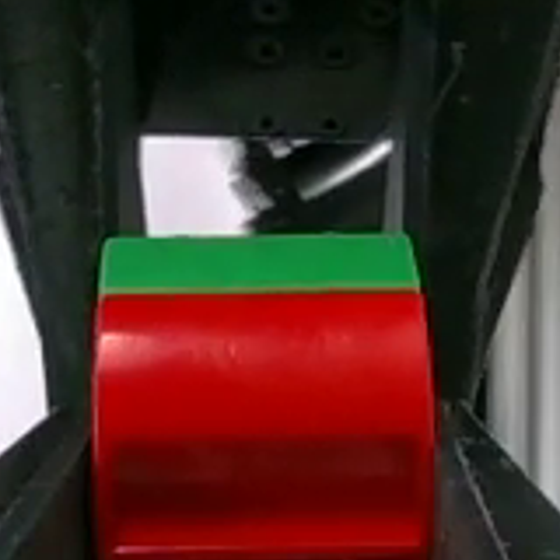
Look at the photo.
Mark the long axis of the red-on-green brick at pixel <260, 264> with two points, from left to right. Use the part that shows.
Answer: <102, 268> and <417, 260>
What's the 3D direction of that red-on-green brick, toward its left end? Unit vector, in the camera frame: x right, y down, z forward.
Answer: x=-0.99, y=0.03, z=-0.11
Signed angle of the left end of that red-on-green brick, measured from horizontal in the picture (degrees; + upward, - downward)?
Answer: -1
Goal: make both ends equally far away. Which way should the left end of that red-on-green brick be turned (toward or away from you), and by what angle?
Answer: Turn it away from me by 6°.
